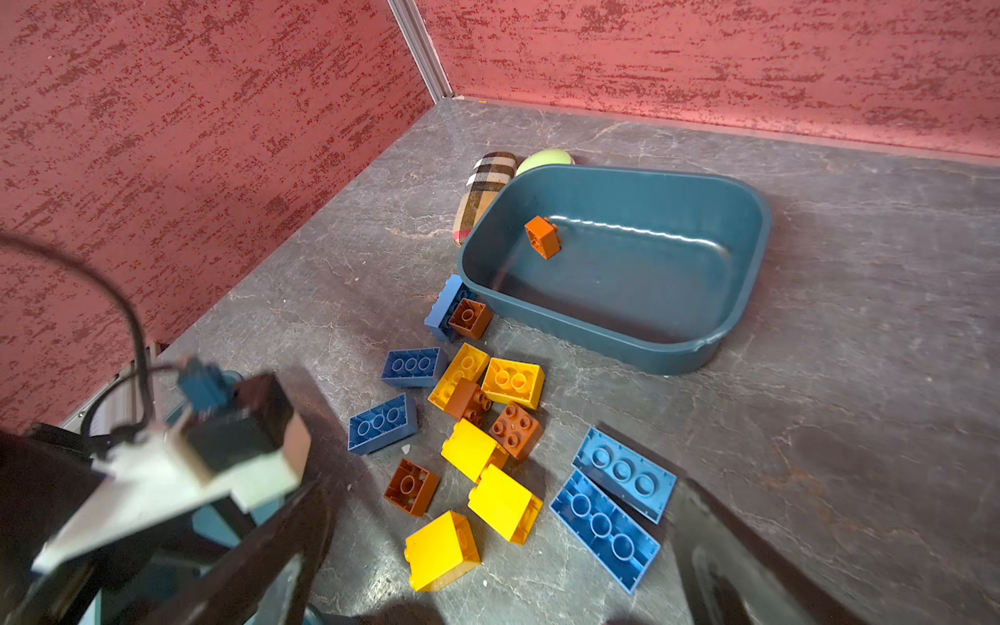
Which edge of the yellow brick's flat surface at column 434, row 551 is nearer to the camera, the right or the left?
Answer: Right
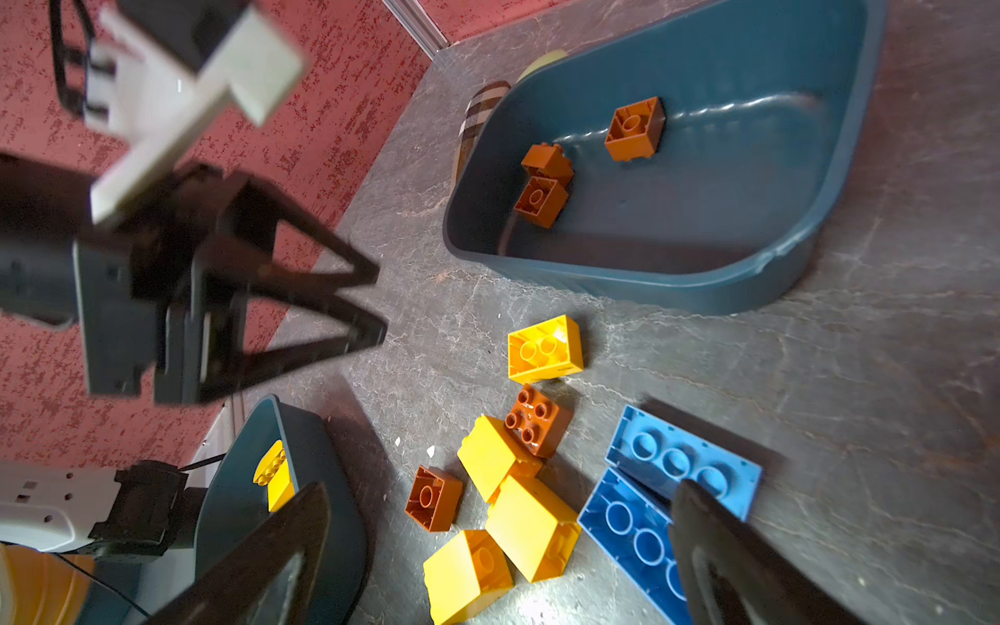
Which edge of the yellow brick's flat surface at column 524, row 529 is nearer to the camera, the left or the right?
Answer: Right
